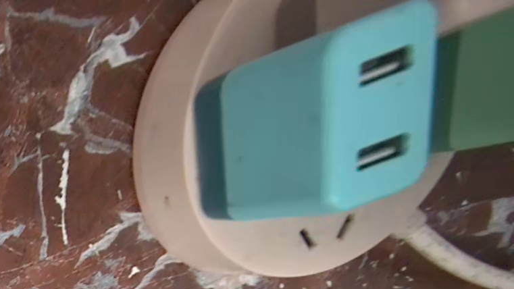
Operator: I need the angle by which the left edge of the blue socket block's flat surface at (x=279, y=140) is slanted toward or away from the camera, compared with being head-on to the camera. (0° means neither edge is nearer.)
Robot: Away from the camera by 46°.
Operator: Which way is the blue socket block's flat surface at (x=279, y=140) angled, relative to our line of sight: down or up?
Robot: Down.
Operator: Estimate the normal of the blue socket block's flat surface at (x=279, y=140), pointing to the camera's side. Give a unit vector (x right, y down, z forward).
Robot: x=-0.73, y=0.18, z=-0.66
